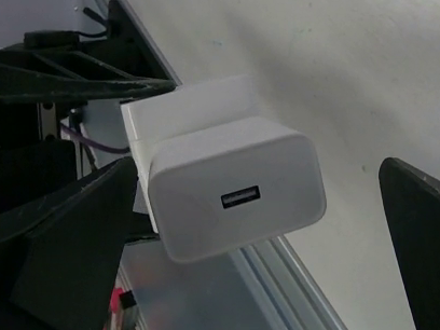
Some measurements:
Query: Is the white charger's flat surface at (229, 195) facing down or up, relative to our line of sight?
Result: Down.
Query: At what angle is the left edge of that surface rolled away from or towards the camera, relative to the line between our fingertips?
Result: Towards by 12°.
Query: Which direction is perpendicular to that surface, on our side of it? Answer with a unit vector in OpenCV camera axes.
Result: [0.11, 0.25, -0.96]
